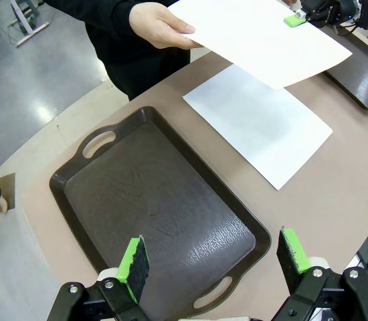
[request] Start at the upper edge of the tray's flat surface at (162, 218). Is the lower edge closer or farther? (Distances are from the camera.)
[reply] Closer
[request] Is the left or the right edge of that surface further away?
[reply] Left
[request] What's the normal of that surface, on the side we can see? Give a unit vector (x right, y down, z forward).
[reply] (-0.08, -0.39, -0.92)
